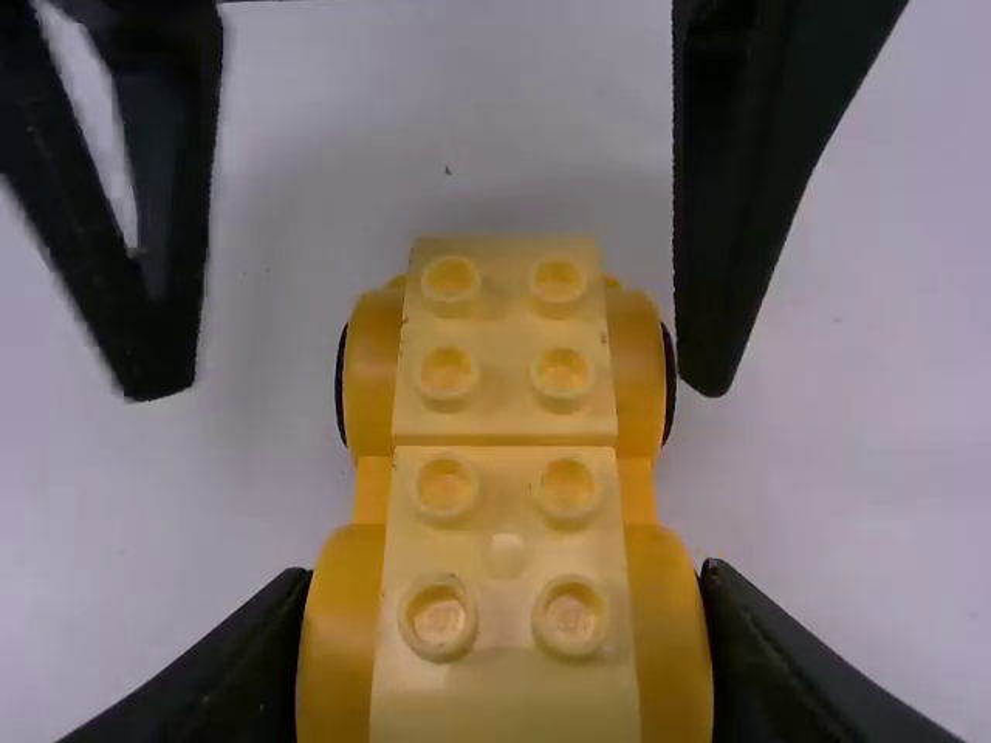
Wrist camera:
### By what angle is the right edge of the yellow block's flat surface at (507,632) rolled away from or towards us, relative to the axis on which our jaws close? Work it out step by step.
Normal (right, down, forward): (0.00, -0.46, -0.89)
Line between the fingertips: (1.00, -0.01, -0.01)
Result: Away by 1°

